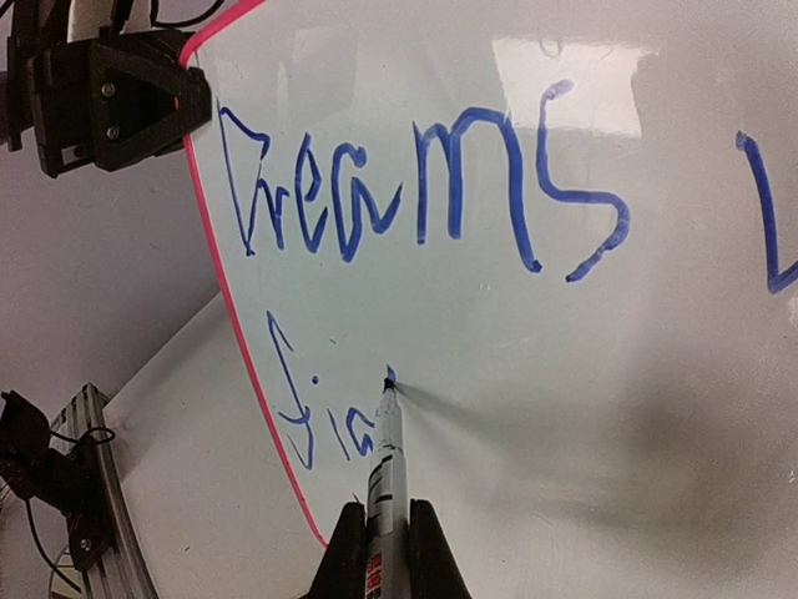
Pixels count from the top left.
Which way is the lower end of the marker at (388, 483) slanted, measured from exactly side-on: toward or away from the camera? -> toward
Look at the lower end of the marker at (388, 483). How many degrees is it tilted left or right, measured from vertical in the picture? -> left by 1 degree
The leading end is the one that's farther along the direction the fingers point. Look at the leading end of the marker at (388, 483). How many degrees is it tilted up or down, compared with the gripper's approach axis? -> down by 7 degrees
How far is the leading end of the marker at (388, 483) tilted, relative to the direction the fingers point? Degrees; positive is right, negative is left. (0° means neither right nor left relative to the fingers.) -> 1
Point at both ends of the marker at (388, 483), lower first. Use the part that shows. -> (387, 598) and (390, 367)
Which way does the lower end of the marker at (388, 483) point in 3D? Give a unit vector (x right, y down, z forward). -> (0.01, 0.33, -0.94)
